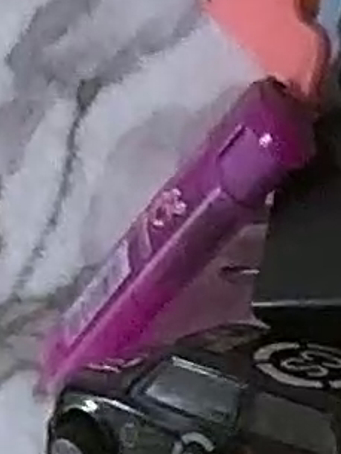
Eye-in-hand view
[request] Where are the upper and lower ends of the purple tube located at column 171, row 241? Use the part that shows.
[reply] column 300, row 102 and column 50, row 386
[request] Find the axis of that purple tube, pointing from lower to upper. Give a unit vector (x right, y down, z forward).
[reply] (0.53, -0.61, -0.59)
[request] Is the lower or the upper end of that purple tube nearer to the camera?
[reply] Upper.
